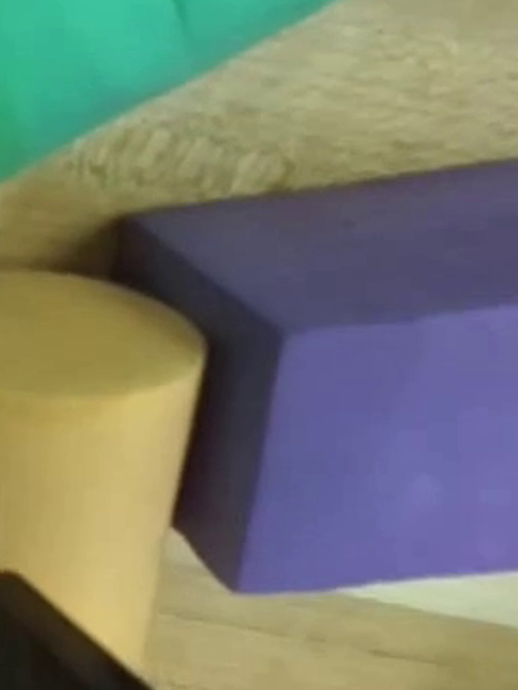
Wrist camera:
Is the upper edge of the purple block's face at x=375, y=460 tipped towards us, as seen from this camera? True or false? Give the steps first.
Normal (right, down, forward): [0.38, 0.40, -0.84]
Result: True
